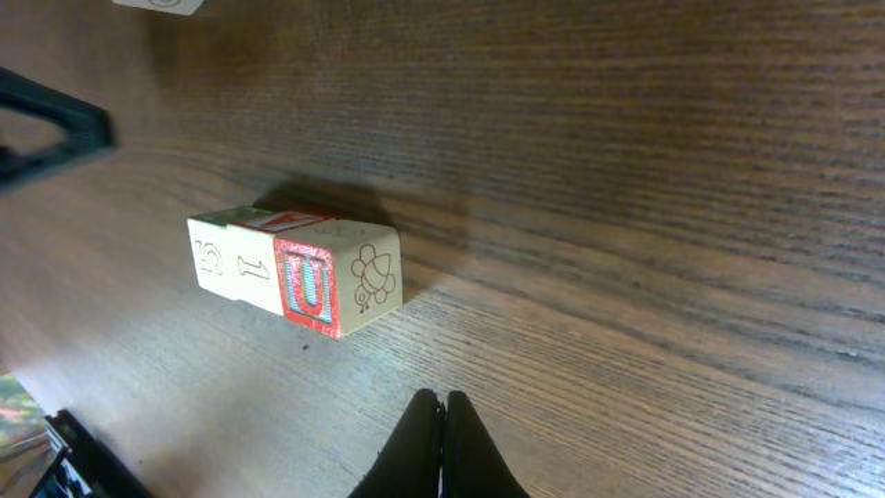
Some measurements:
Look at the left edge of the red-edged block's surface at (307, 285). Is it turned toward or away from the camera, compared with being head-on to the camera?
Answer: Away
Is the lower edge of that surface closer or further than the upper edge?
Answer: Further
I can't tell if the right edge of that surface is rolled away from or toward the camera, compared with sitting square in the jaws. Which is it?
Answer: Toward
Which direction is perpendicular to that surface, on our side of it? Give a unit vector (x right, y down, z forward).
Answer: x=-0.57, y=0.24, z=-0.78
